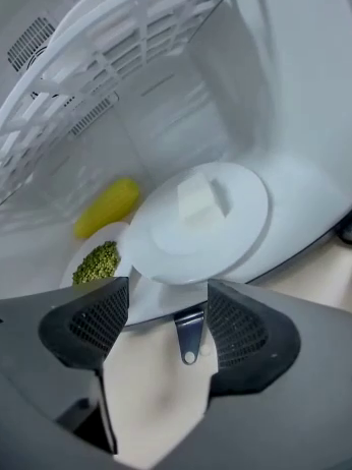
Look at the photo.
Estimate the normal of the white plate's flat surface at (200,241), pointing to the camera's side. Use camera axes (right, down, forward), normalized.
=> (-0.45, -0.43, -0.78)
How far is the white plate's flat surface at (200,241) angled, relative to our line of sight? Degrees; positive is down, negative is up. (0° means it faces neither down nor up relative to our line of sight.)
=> -25
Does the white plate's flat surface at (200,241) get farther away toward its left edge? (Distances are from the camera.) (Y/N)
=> Y
